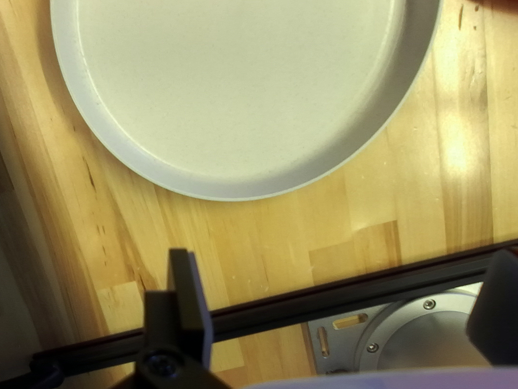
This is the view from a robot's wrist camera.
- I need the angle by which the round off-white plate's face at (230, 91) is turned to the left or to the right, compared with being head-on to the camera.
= right by 9 degrees
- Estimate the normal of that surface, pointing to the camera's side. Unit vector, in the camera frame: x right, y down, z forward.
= (0.21, 0.21, -0.96)
